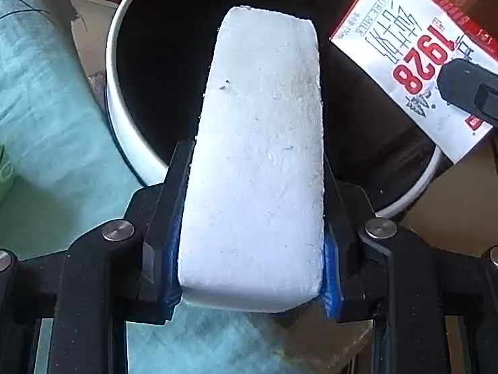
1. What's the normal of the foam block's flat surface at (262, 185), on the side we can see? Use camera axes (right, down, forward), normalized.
[0.07, -0.42, -0.91]
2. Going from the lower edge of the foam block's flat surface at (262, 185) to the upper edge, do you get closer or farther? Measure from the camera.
Farther
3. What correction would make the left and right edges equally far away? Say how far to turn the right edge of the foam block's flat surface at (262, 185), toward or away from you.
Turn it 6° toward me
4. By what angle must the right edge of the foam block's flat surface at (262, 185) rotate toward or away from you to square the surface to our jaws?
Turn it 3° toward me
